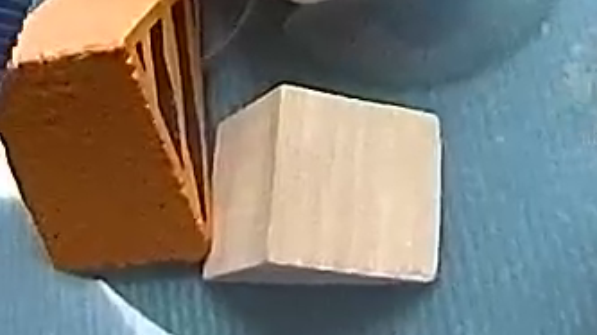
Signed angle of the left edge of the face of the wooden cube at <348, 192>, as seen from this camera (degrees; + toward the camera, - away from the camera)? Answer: 19
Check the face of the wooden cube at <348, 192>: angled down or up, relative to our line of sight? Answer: Up.
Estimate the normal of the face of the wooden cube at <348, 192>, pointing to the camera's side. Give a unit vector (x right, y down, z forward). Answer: x=0.28, y=-0.22, z=-0.93
